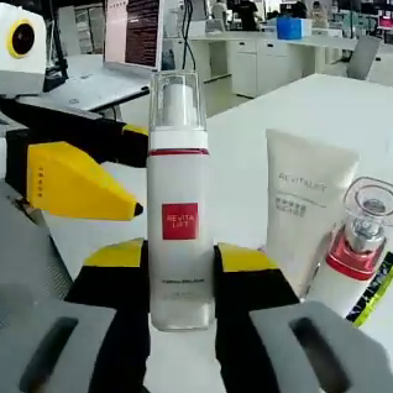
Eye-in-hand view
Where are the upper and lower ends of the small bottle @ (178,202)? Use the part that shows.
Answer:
(176,72) and (183,330)
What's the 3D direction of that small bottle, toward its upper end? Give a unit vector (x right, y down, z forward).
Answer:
x=-0.04, y=-1.00, z=0.07
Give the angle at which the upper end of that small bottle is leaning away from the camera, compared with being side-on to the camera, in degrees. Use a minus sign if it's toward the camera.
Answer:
4
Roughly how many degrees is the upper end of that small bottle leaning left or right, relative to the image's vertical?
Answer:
2° left.
